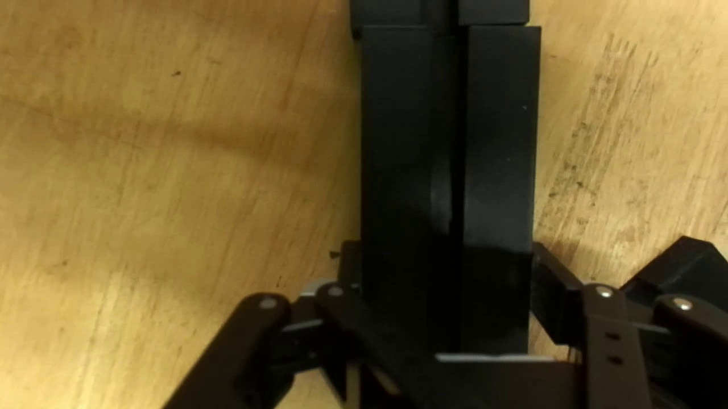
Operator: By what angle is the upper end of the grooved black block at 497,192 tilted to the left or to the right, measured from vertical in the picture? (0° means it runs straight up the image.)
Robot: 2° to the right.
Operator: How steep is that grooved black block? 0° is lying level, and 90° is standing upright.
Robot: 0°.
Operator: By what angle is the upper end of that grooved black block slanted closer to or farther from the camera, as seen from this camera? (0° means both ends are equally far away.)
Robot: 5° closer to the camera.
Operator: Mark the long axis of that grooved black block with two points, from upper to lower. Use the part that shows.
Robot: 503,23 and 492,354
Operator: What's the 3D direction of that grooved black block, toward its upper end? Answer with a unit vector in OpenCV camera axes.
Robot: x=0.00, y=-0.99, z=-0.11
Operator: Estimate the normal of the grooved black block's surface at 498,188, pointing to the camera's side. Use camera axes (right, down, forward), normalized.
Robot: x=-0.03, y=0.11, z=-0.99
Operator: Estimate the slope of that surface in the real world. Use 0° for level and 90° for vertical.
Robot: 1°.
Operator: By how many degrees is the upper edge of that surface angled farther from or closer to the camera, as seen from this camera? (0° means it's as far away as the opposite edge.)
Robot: 4° closer to the camera.
